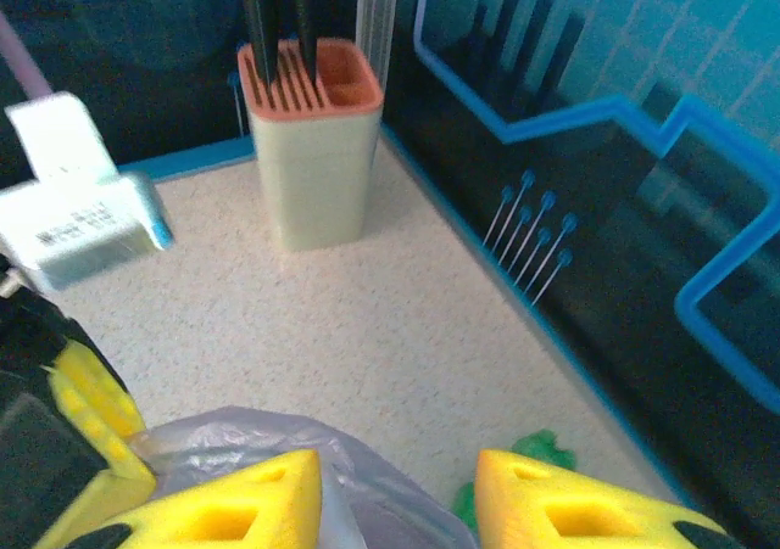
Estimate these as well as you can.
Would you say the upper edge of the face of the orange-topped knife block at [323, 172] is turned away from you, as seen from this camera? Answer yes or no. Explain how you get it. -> Normal (right, down, forward): [0.30, 0.80, -0.52]
Result: no
